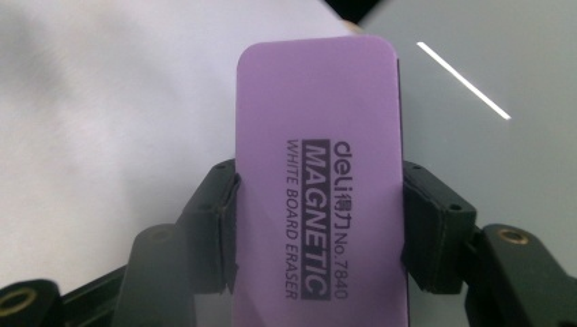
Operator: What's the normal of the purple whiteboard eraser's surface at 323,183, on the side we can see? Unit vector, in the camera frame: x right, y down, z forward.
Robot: [-0.13, -0.14, -0.98]
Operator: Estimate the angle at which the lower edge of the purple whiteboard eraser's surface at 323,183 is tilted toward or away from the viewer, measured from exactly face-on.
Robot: 4° toward
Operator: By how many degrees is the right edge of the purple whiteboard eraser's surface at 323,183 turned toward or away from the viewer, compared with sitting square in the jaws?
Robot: 8° toward
